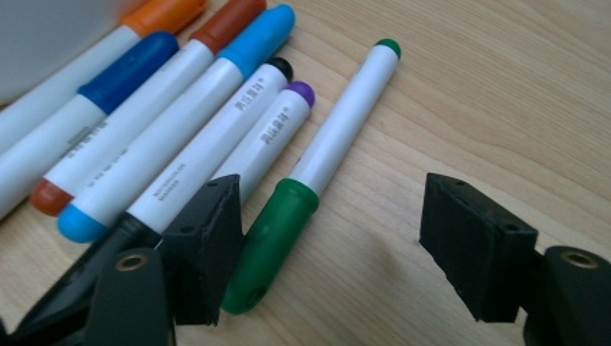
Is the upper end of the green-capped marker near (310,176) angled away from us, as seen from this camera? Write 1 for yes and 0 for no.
1
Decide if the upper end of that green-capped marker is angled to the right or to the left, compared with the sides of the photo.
to the right
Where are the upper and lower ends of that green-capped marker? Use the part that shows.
(393,40) and (228,311)
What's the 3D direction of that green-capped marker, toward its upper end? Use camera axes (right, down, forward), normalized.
[0.48, -0.77, 0.42]
